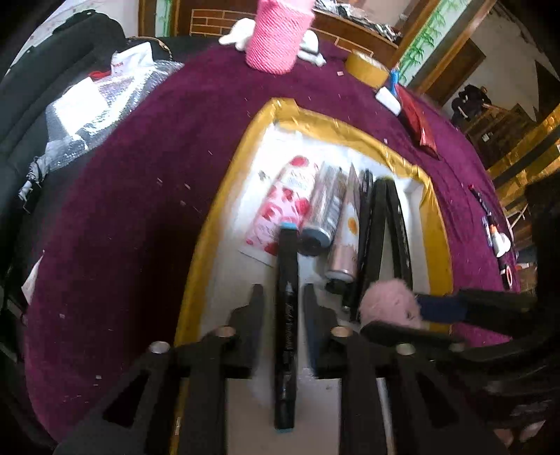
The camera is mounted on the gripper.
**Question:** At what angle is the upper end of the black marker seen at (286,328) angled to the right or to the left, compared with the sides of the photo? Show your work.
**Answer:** Ends: upper (287,223); lower (283,430)
Result: Right by 1 degree.

